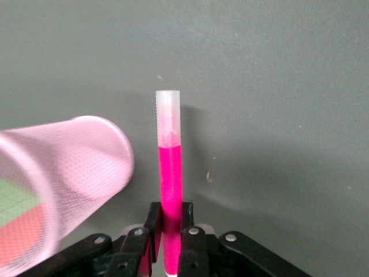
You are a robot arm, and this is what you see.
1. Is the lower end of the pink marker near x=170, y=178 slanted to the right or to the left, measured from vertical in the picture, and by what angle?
right by 2 deg
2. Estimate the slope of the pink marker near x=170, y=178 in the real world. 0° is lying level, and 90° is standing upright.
4 deg
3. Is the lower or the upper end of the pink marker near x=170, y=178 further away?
lower
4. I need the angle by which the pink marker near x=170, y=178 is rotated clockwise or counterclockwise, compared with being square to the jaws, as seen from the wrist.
0 deg
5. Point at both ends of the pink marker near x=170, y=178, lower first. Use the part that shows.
x=174, y=276 and x=167, y=90
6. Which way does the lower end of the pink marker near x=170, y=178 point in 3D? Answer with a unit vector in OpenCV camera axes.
(0.03, 0.99, 0.13)
